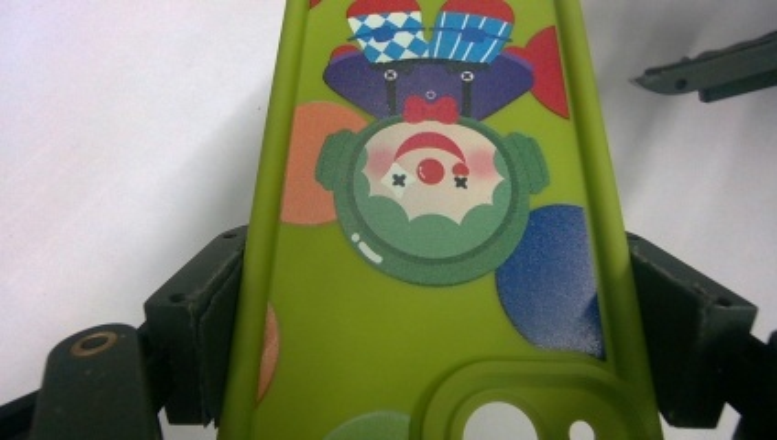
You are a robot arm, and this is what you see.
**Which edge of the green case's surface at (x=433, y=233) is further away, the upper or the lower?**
Upper.

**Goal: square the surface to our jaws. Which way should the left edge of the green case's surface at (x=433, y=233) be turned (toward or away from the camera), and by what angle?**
Turn it toward the camera by 2°.

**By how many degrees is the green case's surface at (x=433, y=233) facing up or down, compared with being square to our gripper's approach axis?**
Up by 36°.

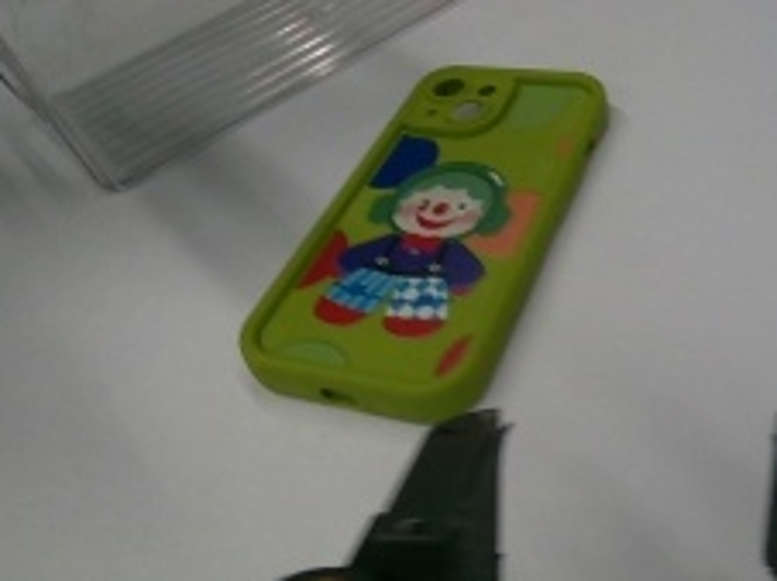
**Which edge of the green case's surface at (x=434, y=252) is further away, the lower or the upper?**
Upper.

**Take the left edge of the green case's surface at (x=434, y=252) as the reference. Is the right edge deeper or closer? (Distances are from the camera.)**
Closer.

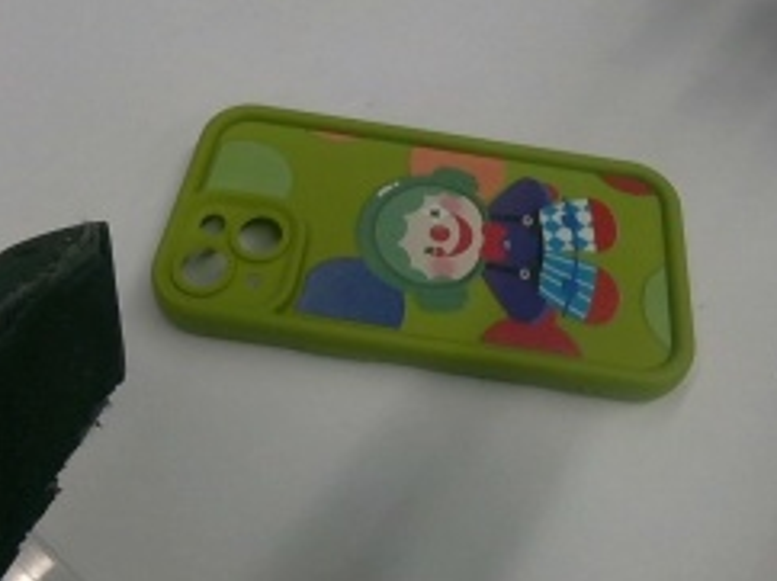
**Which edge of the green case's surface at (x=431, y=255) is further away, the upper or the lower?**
Upper.

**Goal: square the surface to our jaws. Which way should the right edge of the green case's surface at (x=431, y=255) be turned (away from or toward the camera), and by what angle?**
Turn it toward the camera by 4°.

